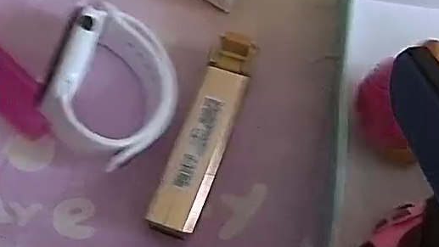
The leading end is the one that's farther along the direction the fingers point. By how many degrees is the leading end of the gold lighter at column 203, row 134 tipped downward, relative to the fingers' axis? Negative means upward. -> -32
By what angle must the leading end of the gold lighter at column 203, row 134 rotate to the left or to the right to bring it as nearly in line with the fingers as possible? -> Turn it left by 23 degrees.
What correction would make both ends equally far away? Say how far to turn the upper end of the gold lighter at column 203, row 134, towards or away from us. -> Turn it towards us by 19 degrees.
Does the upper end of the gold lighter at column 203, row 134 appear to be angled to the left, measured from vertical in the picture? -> No.
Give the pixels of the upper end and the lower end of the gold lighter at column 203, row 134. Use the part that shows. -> column 238, row 34 and column 165, row 232
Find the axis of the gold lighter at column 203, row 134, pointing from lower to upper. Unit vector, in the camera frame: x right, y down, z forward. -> x=0.30, y=-0.89, z=0.34
